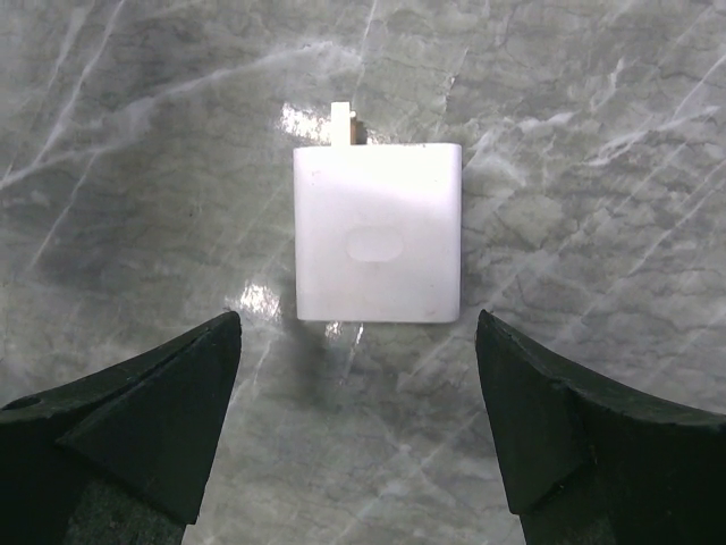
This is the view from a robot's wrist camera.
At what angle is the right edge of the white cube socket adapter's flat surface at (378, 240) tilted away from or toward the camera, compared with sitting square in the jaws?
toward by 4 deg
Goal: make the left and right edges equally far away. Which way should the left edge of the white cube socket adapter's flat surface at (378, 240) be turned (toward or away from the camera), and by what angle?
turn it toward the camera by 4 deg
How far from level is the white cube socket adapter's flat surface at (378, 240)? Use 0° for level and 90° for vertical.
3 deg
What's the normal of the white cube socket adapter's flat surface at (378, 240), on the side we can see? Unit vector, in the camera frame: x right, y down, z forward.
x=-0.11, y=0.17, z=-0.98
